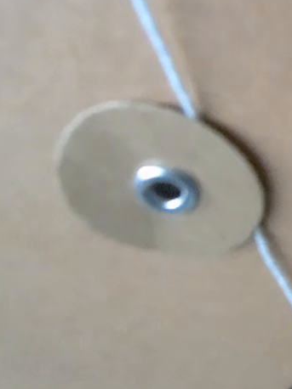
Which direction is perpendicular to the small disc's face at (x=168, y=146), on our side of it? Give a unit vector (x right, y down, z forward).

x=-0.42, y=0.64, z=-0.65

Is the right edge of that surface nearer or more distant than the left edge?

nearer

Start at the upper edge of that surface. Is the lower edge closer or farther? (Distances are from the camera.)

farther

